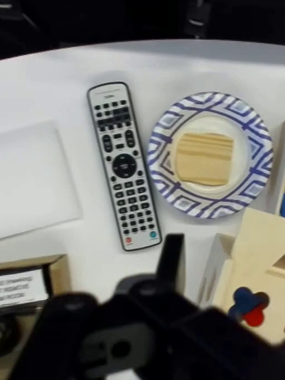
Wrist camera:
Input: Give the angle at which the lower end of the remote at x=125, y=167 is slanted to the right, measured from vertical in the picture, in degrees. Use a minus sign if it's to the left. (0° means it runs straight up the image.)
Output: 14
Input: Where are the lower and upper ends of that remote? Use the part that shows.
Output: x=144, y=247 and x=104, y=83
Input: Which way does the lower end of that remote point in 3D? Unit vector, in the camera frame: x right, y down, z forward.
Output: (0.23, 0.97, 0.01)
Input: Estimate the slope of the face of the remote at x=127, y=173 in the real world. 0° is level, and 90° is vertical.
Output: 1 degree
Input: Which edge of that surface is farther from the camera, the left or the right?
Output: left
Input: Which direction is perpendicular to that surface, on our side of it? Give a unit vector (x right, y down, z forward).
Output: (-0.12, 0.04, -0.99)
